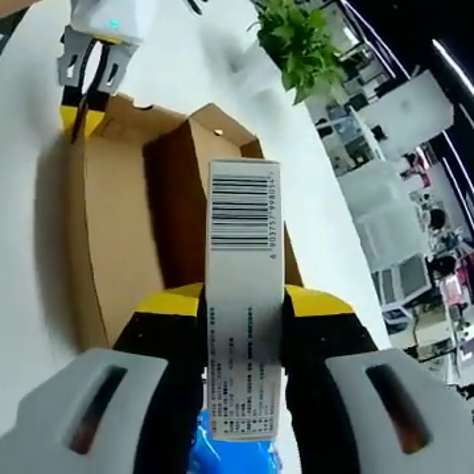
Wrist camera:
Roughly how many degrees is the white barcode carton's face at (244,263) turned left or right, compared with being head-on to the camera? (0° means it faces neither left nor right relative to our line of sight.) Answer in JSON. {"direction": "right", "degrees": 7}
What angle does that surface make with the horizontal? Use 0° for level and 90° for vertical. 45°
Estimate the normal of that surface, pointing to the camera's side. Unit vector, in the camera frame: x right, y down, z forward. x=0.09, y=-0.08, z=-0.99
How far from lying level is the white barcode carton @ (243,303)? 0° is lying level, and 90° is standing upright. 16°
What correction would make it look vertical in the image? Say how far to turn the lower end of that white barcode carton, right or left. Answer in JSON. {"turn": "right", "degrees": 1}
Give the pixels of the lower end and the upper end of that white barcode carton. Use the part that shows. (241,440) and (244,160)
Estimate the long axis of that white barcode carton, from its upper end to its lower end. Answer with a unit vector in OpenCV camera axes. x=-0.01, y=1.00, z=-0.06
